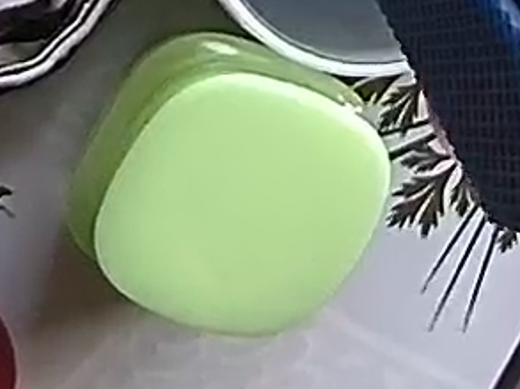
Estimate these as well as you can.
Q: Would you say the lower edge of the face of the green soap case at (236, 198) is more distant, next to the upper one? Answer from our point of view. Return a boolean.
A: True
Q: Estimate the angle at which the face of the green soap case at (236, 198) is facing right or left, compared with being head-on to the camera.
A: Right by 8 degrees.
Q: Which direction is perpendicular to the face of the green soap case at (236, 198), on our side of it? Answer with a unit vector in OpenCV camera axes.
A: (0.16, 0.24, -0.96)
